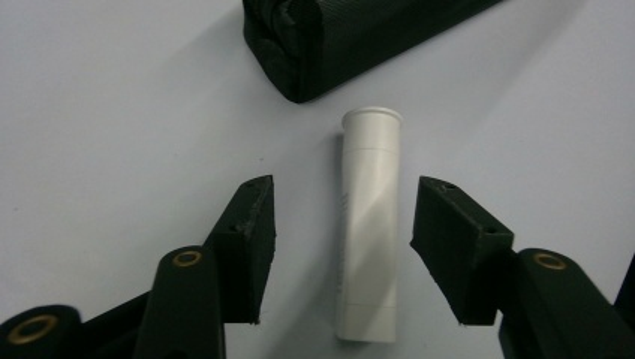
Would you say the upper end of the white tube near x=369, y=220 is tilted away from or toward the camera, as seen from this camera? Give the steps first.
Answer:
Ends: upper x=368, y=108; lower x=369, y=342
Axis, lower to upper (right, down, forward): [0.04, -0.96, 0.27]
Result: away
